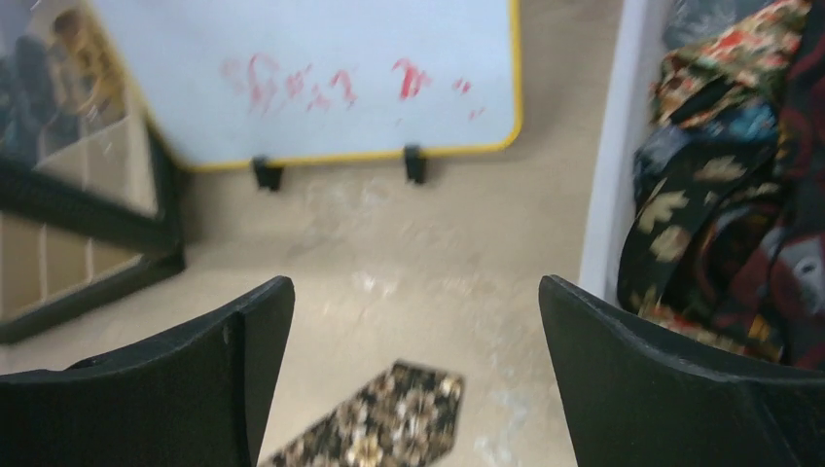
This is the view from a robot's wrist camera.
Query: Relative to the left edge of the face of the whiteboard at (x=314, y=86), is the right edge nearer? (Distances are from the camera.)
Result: yes
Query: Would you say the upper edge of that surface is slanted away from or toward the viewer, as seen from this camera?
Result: toward the viewer
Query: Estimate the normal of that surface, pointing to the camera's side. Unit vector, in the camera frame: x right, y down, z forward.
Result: x=-0.23, y=0.62, z=-0.75
